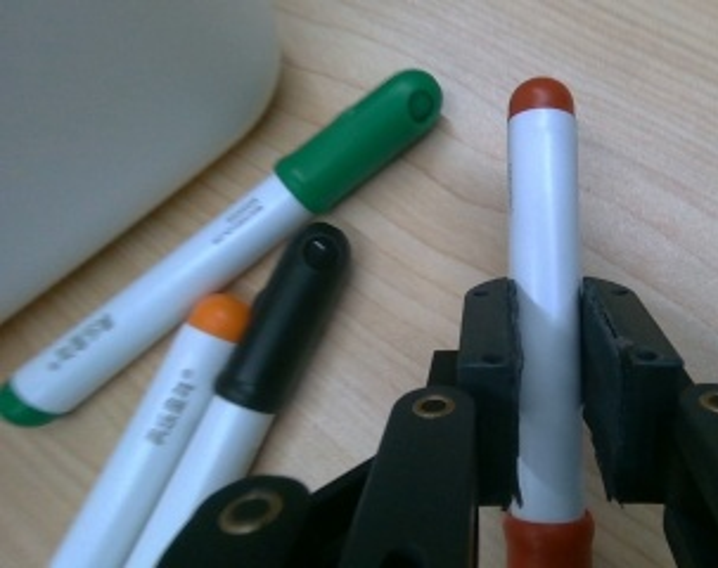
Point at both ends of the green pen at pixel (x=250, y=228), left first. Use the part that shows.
(x=4, y=417) and (x=437, y=83)

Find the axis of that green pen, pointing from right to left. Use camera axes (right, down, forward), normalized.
x=-0.76, y=0.63, z=0.14

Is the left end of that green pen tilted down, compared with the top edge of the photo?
yes

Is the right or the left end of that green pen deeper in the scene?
left

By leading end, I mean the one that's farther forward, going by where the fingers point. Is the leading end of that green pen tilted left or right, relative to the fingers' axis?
right

